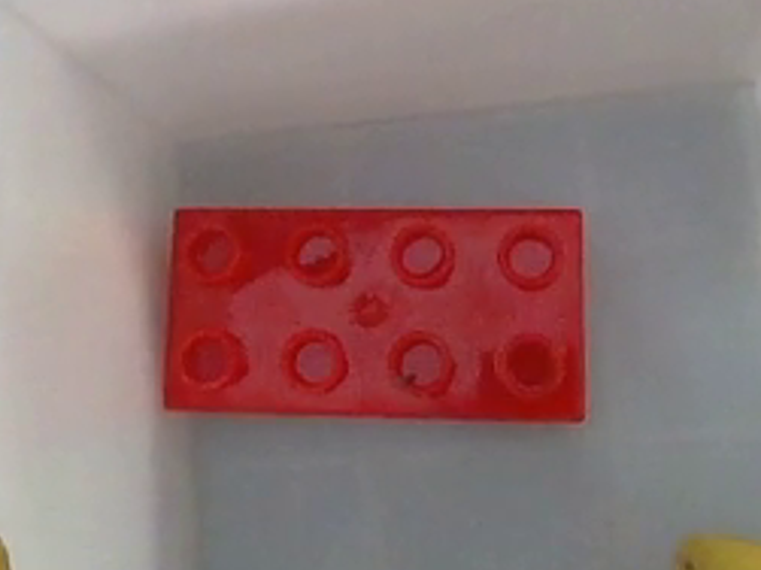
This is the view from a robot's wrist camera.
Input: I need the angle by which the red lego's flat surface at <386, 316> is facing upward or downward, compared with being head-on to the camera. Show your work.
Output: Normal (right, down, forward): (-0.14, -0.03, -0.99)
Result: 0 deg
